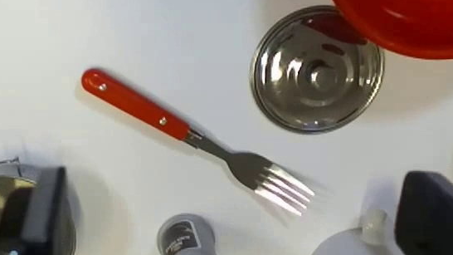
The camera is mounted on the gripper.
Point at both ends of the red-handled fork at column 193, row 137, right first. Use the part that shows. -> column 308, row 204 and column 83, row 73
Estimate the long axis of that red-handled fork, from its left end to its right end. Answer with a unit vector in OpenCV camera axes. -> x=0.80, y=0.48, z=0.36
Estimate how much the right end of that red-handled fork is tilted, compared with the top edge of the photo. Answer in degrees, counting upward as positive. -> -30
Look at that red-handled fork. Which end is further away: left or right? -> The right end.
